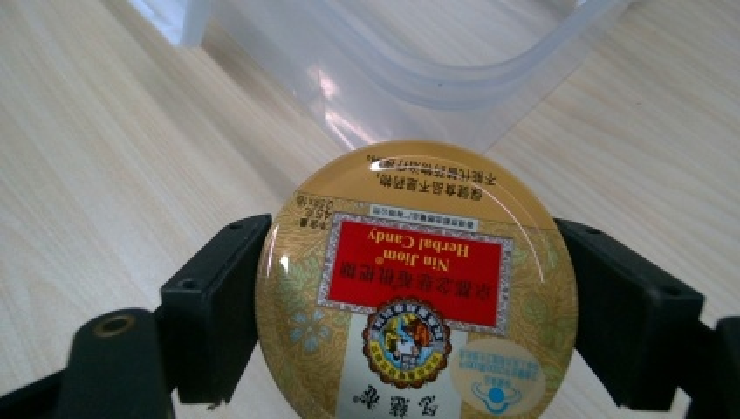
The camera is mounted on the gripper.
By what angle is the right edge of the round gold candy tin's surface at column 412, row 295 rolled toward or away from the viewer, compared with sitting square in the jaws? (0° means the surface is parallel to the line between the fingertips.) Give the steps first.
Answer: Normal (right, down, forward): [-0.02, -0.20, -0.98]
Line between the fingertips: [1.00, 0.01, 0.01]
Result: toward by 2 deg
